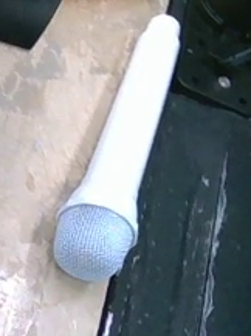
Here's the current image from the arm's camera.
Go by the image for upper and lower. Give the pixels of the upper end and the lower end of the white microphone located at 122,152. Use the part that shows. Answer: 166,15 and 81,279
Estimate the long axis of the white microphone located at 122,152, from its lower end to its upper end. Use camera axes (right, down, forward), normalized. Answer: [0.19, -0.67, 0.71]
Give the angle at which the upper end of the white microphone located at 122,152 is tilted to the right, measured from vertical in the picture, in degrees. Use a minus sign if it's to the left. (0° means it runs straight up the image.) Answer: 18
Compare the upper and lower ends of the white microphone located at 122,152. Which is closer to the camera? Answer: Lower
